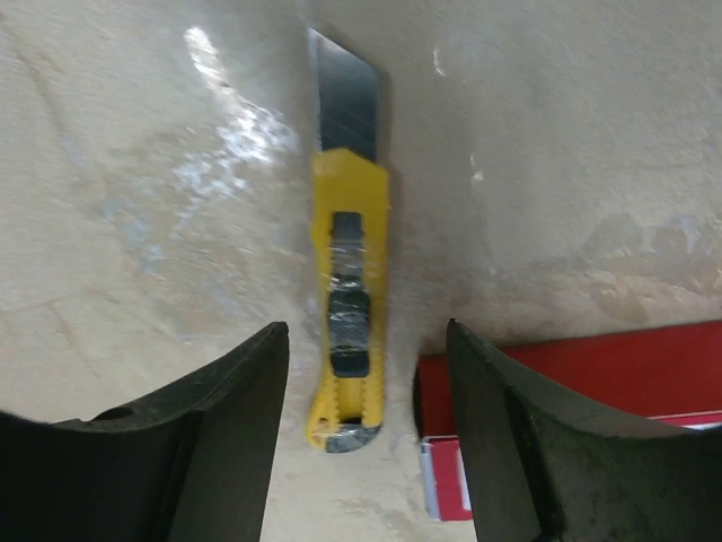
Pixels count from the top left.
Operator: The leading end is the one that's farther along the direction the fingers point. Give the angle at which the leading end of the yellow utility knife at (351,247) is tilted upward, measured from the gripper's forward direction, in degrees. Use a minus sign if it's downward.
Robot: 67
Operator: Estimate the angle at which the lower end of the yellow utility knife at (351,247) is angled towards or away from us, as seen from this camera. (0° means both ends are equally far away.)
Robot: 29 degrees away from us.
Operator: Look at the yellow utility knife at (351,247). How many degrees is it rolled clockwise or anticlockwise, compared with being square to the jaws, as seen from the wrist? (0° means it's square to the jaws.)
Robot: 1 degree anticlockwise.
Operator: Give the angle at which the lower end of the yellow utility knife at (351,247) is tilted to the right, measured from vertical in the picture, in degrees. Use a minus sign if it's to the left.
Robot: 2
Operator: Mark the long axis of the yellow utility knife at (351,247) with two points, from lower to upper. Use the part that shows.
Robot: (357,451) and (344,31)
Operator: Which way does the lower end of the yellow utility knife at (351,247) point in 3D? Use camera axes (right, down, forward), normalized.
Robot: x=0.02, y=0.89, z=0.45
